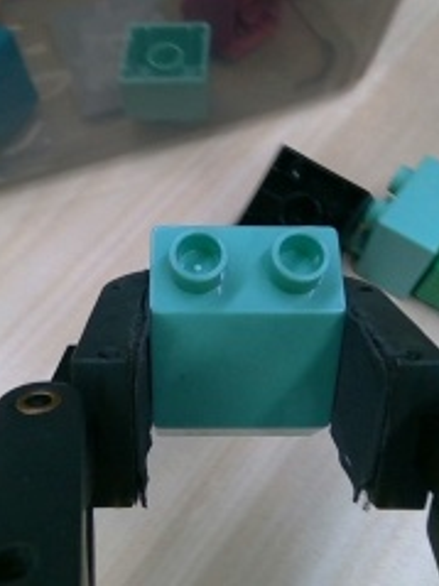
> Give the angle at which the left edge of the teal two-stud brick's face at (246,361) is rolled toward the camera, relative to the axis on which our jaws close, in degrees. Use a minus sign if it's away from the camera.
0
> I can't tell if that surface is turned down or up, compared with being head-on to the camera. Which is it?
Down.
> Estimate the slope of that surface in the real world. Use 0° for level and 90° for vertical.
47°.
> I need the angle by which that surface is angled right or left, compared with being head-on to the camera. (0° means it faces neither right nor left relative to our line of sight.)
6° right.
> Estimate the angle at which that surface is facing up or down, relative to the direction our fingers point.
3° down.
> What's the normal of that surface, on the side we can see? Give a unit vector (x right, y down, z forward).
(0.05, 0.35, -0.94)
